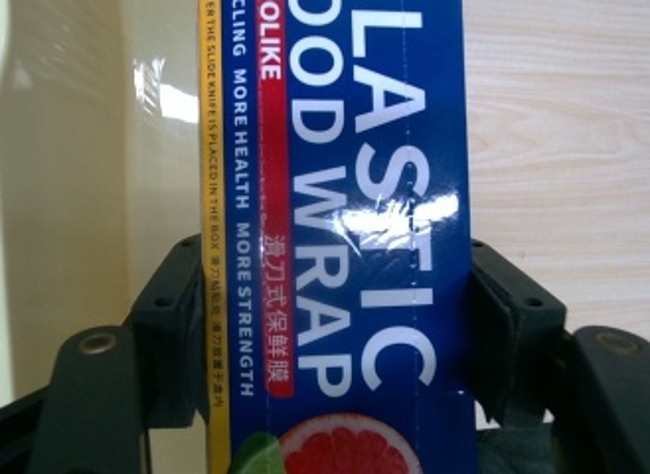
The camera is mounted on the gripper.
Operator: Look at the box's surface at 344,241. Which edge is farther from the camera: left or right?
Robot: the right edge
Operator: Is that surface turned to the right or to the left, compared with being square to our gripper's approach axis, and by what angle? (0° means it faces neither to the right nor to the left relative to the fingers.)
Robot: to the right by 4 degrees
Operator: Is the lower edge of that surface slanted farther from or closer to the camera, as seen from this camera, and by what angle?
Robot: closer to the camera by 2 degrees
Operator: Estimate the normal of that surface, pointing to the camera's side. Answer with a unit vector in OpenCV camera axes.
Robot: x=0.16, y=-0.05, z=-0.99
